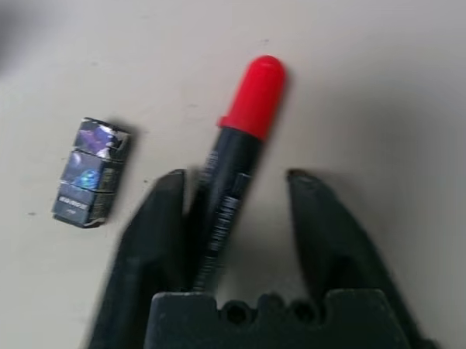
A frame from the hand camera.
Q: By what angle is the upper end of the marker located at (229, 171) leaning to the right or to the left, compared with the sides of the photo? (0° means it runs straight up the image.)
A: 19° to the right
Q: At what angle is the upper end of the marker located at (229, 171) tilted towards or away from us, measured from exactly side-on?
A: 6° away from us
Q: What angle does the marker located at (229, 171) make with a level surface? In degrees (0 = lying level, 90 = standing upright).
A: 2°
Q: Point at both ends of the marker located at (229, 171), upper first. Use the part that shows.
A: (269, 55) and (189, 288)
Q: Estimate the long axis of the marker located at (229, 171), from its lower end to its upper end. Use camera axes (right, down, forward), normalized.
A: (0.32, -0.94, 0.09)
